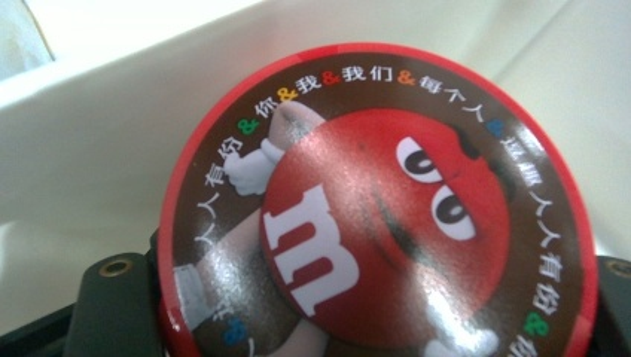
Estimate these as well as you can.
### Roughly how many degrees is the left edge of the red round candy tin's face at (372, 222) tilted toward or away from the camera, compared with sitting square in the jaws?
away by 1 degree

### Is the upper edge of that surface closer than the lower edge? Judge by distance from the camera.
no

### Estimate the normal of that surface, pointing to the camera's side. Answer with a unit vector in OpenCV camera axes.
x=-0.01, y=-0.27, z=-0.96

